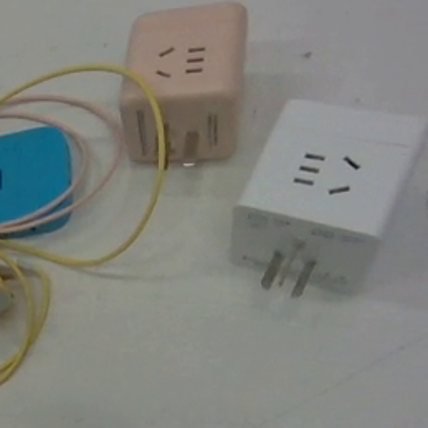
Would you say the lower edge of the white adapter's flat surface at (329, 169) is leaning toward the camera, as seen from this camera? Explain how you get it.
Normal (right, down, forward): [-0.02, -0.52, -0.86]
Result: Yes
